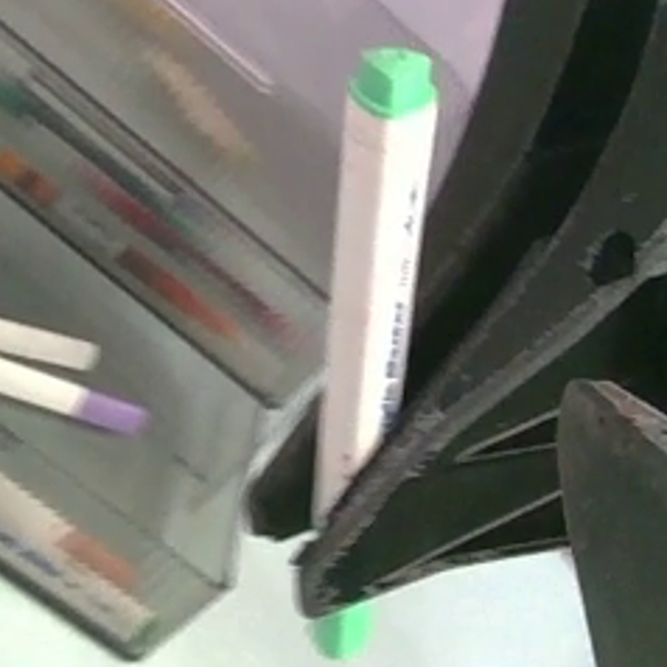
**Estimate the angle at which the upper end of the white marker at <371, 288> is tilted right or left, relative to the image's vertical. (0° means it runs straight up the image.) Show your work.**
Ends: upper <402, 50>; lower <340, 525>
Result: 7 deg right

